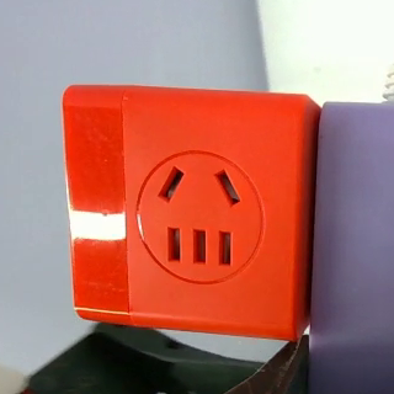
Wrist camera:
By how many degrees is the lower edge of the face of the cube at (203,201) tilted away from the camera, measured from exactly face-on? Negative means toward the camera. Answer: 1
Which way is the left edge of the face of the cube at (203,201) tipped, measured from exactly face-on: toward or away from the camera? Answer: Away from the camera
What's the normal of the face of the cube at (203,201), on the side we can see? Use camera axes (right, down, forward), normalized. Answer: (-0.37, 0.01, -0.93)
